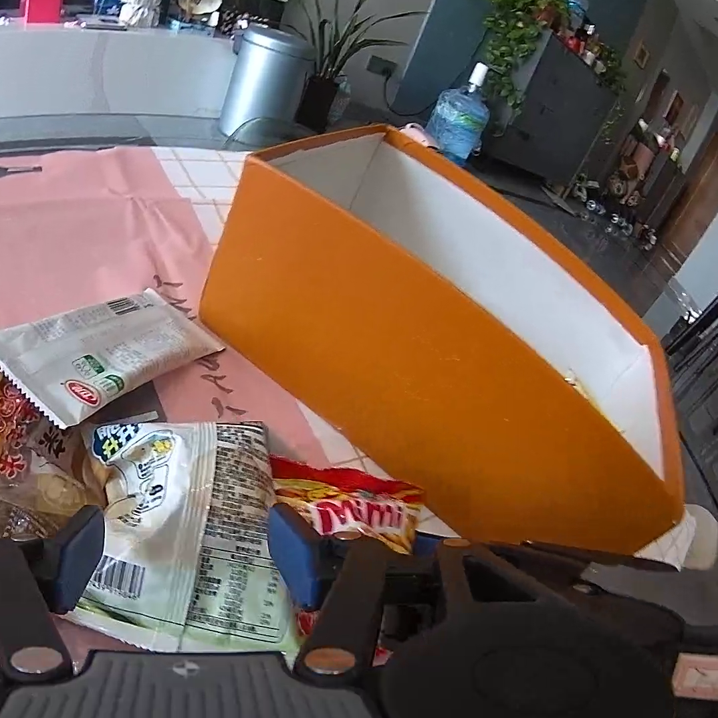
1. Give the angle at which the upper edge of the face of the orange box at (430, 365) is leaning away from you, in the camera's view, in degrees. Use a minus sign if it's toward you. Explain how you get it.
Normal (right, down, forward): [-0.41, 0.45, -0.79]
Result: -29
